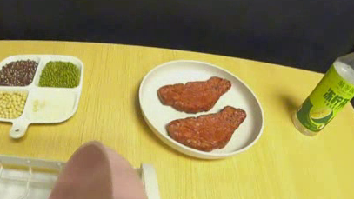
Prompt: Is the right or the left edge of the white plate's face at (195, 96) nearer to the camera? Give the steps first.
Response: Normal (right, down, forward): x=0.19, y=-0.65, z=-0.73
Result: Left

